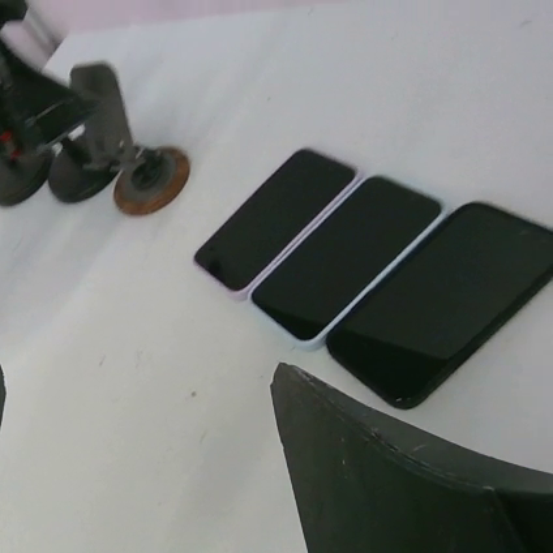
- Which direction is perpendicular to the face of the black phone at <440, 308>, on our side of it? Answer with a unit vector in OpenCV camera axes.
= x=-0.31, y=-0.52, z=-0.79
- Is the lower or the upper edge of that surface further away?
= The upper edge
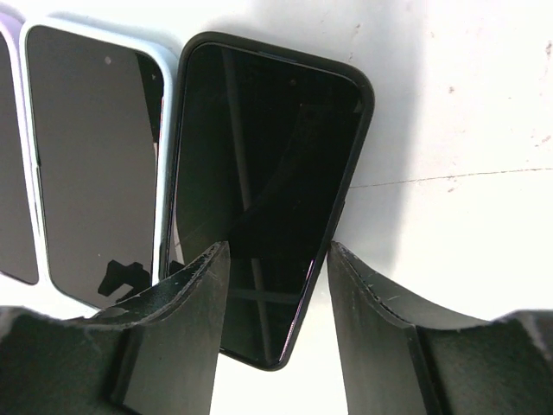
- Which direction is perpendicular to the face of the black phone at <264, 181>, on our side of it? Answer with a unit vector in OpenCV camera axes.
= x=-0.29, y=0.36, z=-0.89
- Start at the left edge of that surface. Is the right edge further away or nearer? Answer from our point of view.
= Nearer
